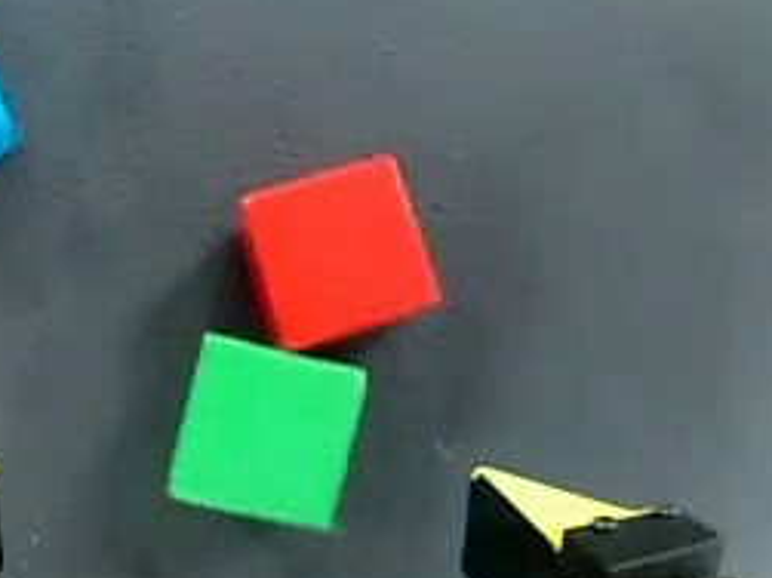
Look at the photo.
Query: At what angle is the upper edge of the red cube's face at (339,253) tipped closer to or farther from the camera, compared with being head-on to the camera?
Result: farther from the camera by 8°
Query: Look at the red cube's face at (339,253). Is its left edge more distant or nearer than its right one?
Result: nearer
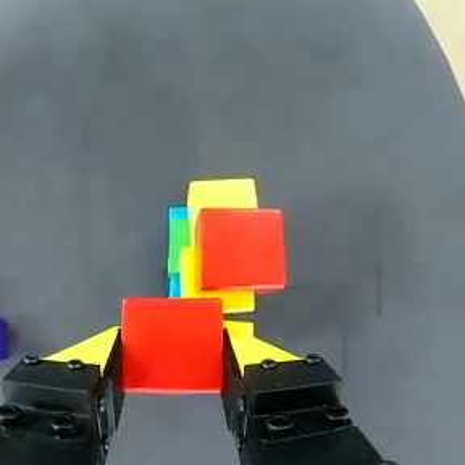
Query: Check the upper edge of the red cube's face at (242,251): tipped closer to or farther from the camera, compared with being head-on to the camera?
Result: farther from the camera
